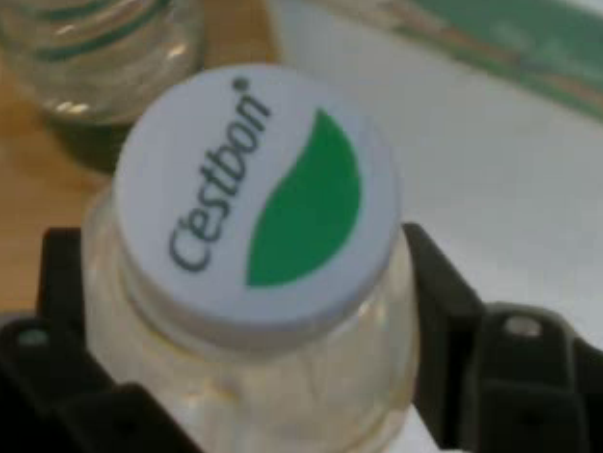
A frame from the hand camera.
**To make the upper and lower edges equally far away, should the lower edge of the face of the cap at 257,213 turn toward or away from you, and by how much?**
Turn it 24 deg away from me

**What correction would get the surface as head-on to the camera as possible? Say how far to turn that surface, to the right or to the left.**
Turn it 5 deg left

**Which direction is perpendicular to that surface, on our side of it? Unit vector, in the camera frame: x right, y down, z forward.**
[0.11, -0.40, -0.91]

